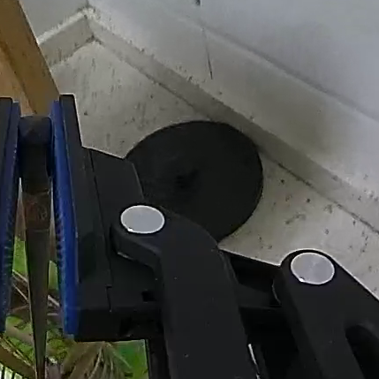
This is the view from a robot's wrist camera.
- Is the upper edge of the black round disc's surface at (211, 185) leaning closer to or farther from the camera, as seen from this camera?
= farther
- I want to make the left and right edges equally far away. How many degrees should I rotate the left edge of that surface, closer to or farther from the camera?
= turn it 3 degrees closer to the camera
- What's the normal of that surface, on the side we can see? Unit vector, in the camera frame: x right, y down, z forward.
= (-0.07, -0.55, -0.83)
